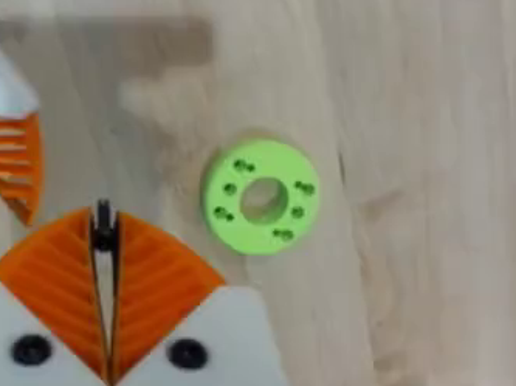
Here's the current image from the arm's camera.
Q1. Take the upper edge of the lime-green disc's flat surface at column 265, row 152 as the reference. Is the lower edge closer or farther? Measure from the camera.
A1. Farther

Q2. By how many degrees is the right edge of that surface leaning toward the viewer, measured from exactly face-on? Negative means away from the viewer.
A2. -21

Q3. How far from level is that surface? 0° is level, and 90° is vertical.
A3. 1 degree

